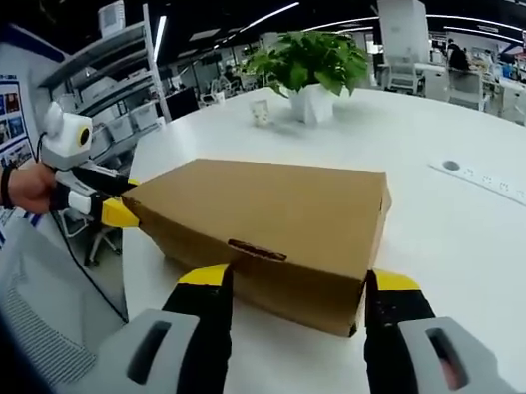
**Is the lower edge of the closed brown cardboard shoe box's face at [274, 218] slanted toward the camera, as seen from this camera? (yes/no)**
yes

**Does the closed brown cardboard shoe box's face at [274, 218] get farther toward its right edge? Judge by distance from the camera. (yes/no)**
no

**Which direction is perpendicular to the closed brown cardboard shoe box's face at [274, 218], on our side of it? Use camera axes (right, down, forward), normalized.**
x=-0.17, y=-0.86, z=-0.48

